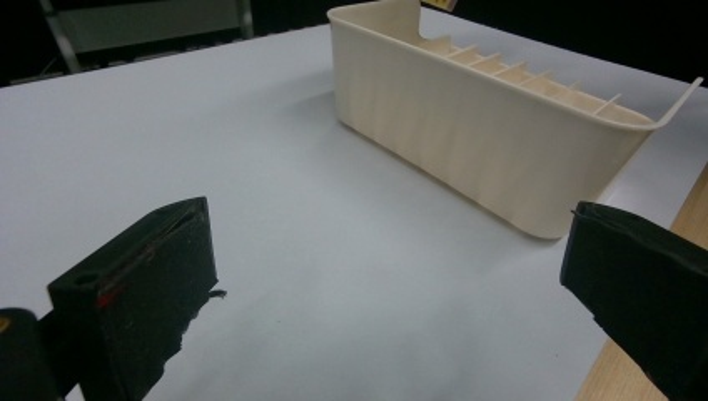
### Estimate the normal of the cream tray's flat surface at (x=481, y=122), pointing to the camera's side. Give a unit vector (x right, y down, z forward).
[-0.72, 0.50, -0.47]

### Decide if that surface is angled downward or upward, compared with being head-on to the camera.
down

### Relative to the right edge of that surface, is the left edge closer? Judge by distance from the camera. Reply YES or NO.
NO

